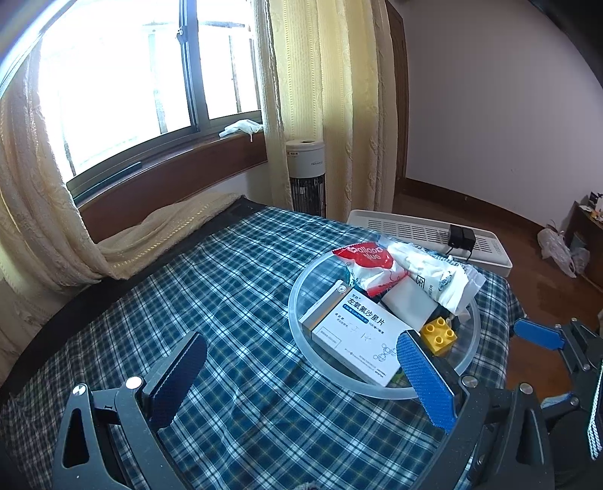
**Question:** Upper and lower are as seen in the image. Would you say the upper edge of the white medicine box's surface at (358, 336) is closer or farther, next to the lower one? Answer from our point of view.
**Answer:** farther

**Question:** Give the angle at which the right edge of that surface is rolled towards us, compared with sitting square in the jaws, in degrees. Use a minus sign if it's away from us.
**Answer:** 6

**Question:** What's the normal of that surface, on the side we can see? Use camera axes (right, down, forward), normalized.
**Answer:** [-0.09, -0.68, -0.72]

